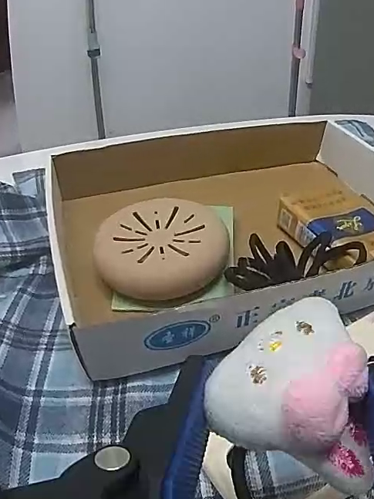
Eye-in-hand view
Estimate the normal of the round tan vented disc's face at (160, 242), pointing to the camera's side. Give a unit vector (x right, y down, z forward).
[-0.06, -0.76, -0.65]

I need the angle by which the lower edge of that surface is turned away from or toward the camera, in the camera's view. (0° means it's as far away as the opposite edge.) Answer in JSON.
{"direction": "toward", "degrees": 50}

